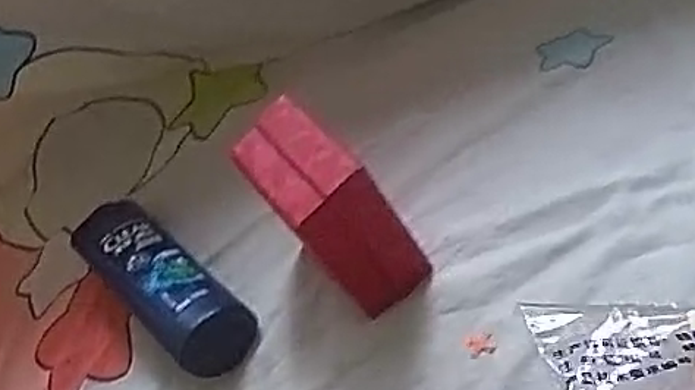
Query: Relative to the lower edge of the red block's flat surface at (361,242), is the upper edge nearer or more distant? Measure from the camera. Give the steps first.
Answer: Normal (right, down, forward): (0.38, 0.53, -0.76)
Result: Nearer
